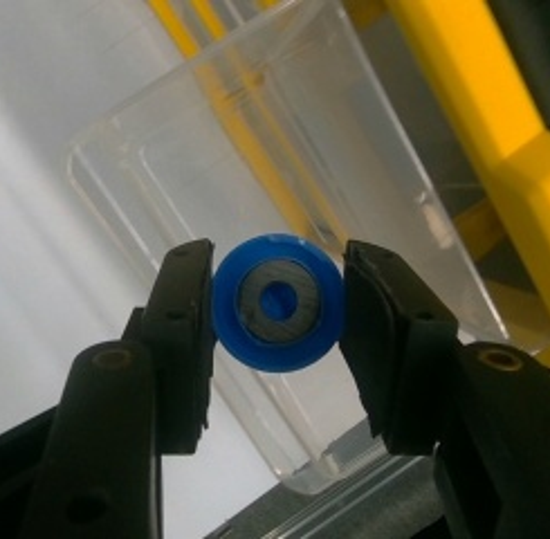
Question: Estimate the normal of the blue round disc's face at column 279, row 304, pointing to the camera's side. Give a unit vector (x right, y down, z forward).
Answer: [0.05, 0.01, -1.00]

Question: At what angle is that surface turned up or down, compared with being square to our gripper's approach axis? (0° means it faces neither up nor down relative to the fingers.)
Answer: 16° up.

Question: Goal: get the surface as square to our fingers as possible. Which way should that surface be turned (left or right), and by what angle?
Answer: Turn it 2° right.

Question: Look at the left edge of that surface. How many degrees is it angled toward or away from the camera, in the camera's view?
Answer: 3° toward the camera.

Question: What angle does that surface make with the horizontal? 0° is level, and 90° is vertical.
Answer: 14°.

